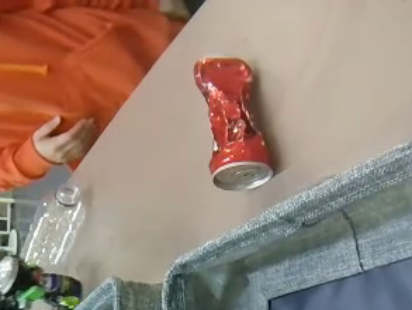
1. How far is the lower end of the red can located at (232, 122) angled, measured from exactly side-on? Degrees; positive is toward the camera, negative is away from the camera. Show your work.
Ends: lower (243, 189); upper (220, 55)
Axis, upper to lower (right, down, forward): x=0.09, y=0.84, z=-0.54
Result: 36
